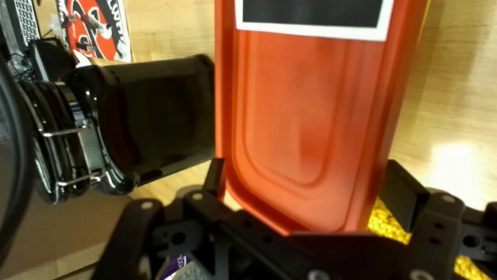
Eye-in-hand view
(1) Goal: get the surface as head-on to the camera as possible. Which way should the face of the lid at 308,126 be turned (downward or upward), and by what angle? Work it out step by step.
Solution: Normal (right, down, forward): (-0.72, 0.26, -0.64)
Result: turn it 16° up
